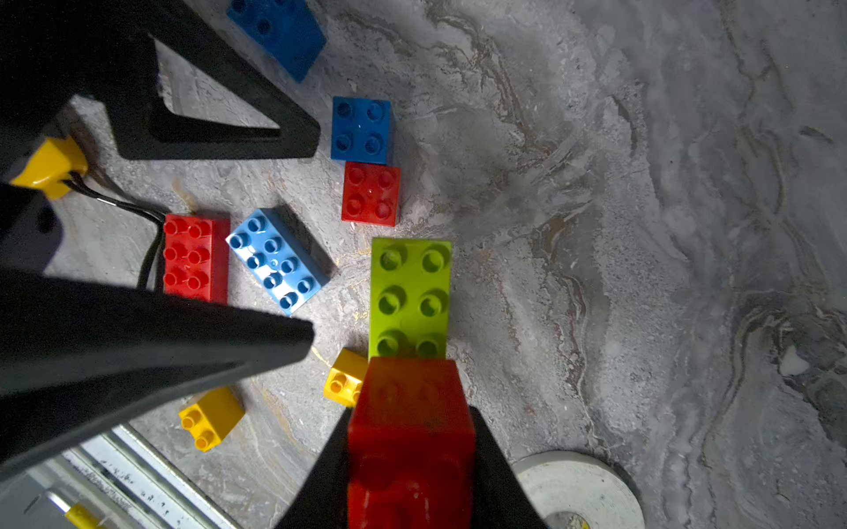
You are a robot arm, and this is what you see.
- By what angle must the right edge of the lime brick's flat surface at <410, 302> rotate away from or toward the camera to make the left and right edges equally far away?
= Turn it away from the camera by 5 degrees.
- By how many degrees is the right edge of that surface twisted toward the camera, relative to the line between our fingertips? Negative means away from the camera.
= 4
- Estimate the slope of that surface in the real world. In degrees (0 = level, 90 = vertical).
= 7 degrees.
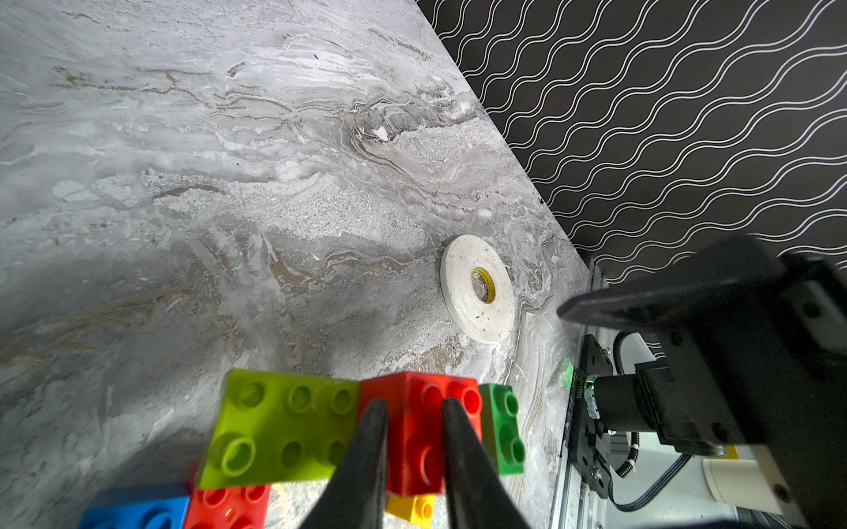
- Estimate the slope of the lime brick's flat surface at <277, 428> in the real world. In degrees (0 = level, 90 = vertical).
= 9 degrees.
